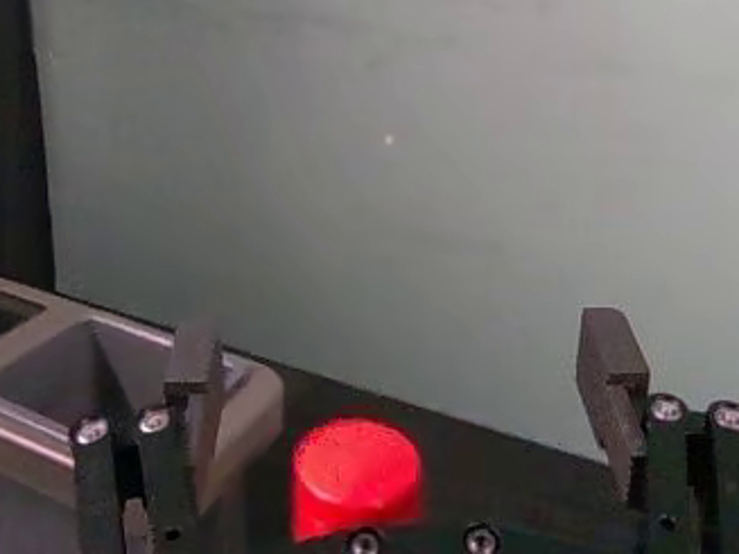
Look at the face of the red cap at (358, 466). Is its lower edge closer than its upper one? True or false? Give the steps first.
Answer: Normal (right, down, forward): [0.00, -0.81, -0.58]
Result: True.
